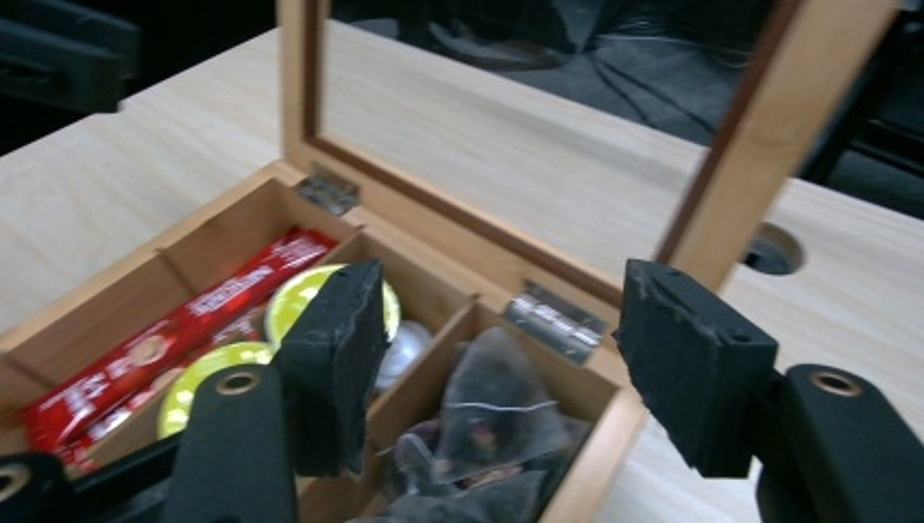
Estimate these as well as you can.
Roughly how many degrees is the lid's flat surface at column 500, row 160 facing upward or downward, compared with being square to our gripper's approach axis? Down by 1 degree.
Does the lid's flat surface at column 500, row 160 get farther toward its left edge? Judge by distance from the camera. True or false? True.
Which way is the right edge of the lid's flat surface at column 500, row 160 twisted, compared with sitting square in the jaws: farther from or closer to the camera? Closer.
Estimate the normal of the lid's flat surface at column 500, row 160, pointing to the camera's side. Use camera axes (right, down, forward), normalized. (-0.54, 0.27, -0.80)
